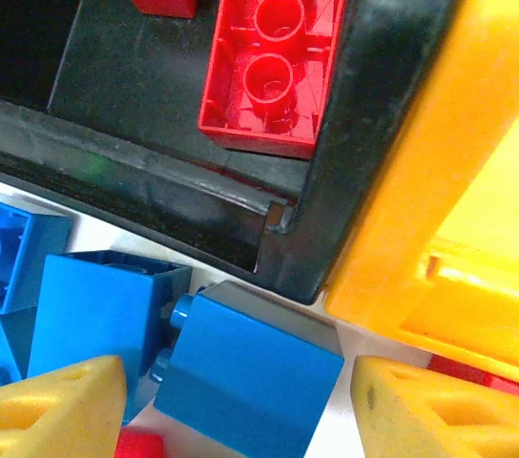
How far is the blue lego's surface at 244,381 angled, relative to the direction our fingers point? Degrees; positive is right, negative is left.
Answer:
-13
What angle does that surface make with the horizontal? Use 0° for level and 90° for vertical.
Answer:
1°.
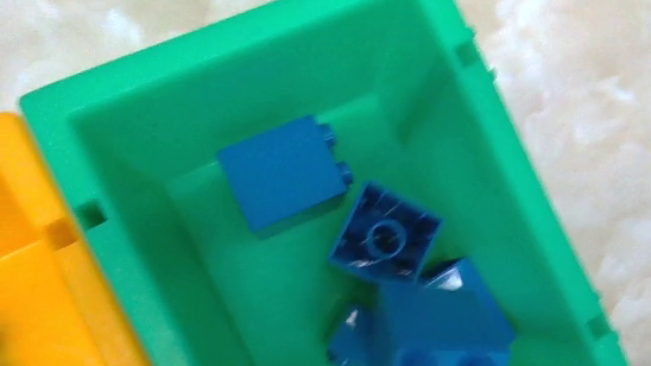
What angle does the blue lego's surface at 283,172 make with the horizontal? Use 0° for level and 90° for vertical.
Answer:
2°.
